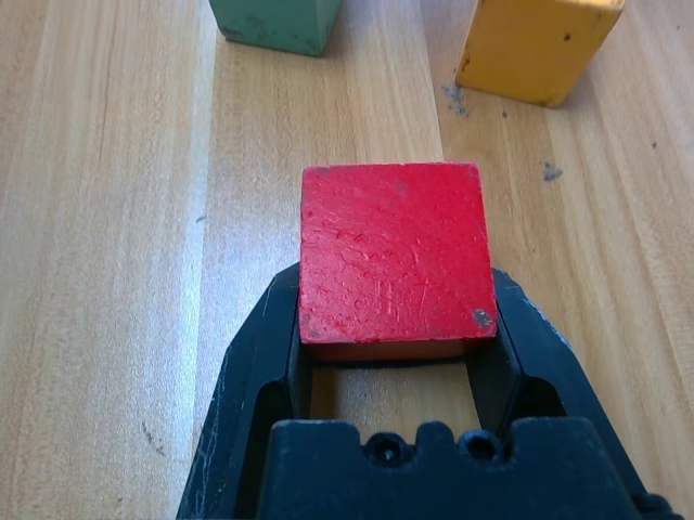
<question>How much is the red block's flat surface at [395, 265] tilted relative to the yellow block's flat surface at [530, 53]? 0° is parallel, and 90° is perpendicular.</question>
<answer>90°</answer>
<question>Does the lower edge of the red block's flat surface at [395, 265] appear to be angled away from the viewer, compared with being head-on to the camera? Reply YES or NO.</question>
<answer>NO</answer>
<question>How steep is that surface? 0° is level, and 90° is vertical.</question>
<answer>1°</answer>
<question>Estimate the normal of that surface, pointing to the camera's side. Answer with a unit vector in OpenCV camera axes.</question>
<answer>(0.00, -0.32, -0.95)</answer>
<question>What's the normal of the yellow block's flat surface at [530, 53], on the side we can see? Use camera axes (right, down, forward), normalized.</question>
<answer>(-0.29, 0.91, -0.31)</answer>
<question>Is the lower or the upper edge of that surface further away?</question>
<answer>lower</answer>
